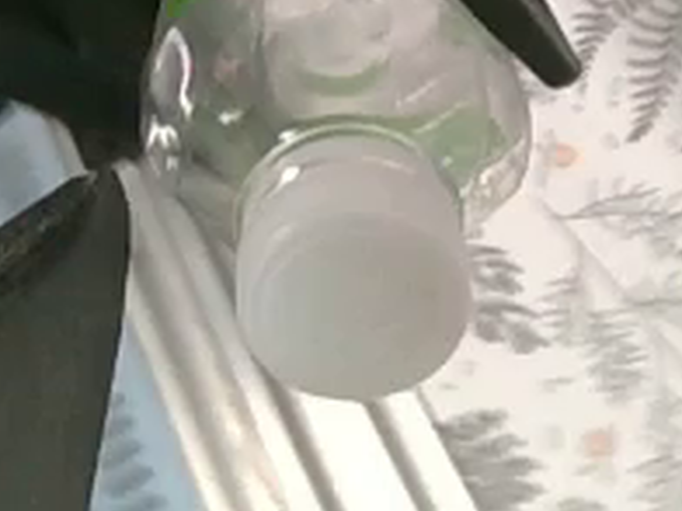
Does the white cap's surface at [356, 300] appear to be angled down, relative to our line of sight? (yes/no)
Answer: Yes.
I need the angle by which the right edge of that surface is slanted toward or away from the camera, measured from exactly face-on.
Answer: 3° away from the camera.
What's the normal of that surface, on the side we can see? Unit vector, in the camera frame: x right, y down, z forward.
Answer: x=0.03, y=0.47, z=-0.88
